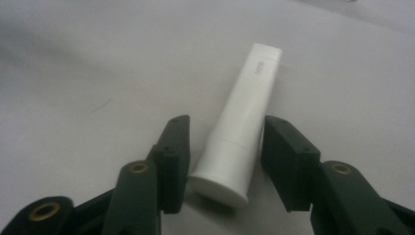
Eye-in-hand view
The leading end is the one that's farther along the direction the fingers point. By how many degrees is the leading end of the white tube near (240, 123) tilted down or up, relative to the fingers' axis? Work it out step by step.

Ends: upper (267, 45); lower (214, 199)
Axis, lower to upper (right, down, forward): x=0.35, y=-0.77, z=0.53
Fingers: x=-0.01, y=-0.31, z=0.95
Result: 38° up

